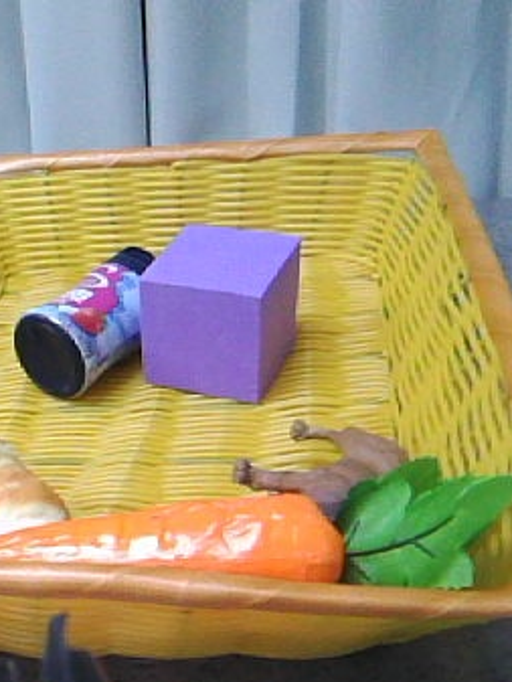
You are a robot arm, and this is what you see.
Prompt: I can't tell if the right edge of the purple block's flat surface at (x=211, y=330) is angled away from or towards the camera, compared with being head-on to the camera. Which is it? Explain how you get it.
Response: Normal (right, down, forward): (-0.32, 0.51, -0.80)
Result: towards

